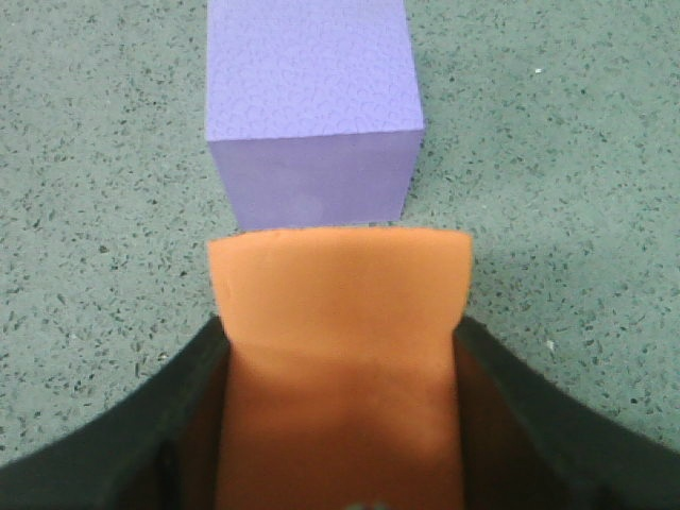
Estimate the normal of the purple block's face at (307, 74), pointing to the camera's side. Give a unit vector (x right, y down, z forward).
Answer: (0.00, -0.38, -0.93)
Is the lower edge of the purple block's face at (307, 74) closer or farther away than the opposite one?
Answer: Closer.
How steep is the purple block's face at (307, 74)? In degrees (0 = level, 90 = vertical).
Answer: 1°.
